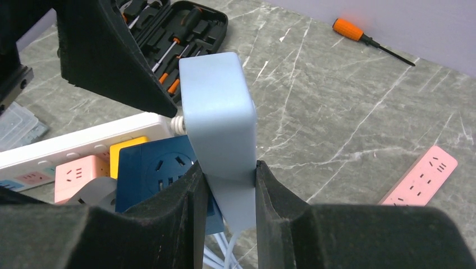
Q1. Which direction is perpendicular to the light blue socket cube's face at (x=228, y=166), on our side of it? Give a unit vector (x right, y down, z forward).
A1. (0.15, 0.75, -0.64)

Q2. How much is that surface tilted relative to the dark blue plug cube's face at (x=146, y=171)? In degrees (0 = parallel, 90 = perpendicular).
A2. 82°

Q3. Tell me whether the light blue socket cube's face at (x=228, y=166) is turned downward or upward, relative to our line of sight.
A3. down

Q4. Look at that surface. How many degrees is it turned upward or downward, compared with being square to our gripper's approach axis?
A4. 1° up

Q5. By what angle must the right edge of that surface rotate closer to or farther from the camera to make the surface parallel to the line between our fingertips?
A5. turn it 10° closer to the camera

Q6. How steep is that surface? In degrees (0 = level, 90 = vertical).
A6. 74°

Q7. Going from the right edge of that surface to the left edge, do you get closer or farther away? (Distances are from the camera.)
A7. closer

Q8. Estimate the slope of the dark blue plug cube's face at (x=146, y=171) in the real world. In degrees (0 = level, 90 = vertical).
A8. 9°

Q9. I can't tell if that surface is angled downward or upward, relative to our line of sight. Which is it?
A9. up

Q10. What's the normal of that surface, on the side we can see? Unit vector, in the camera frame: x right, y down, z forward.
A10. (-0.03, -0.53, -0.85)

